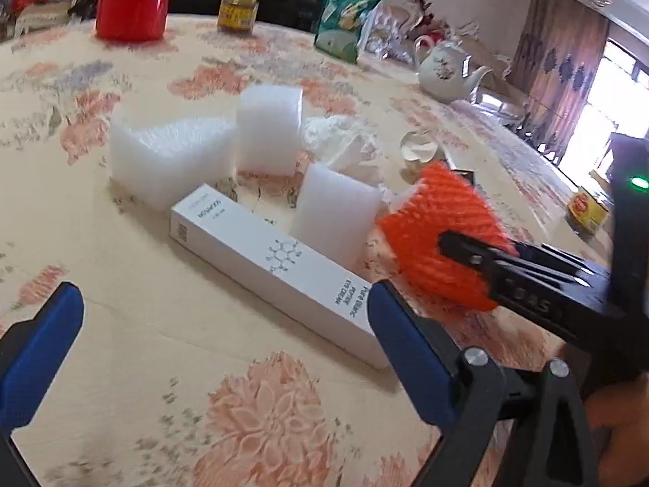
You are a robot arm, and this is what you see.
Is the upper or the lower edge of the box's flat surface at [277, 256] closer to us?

lower

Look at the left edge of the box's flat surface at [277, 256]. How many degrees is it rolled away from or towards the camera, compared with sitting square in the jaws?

7 deg towards

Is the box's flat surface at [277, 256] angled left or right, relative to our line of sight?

right

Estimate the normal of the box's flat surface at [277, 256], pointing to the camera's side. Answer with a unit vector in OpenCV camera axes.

[0.33, -0.63, -0.71]

